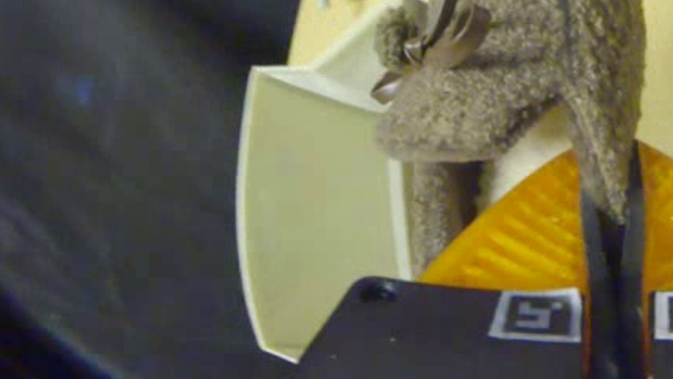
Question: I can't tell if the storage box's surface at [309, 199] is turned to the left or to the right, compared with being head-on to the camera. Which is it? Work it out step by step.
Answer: Normal (right, down, forward): (0.52, -0.05, -0.85)
Result: to the right

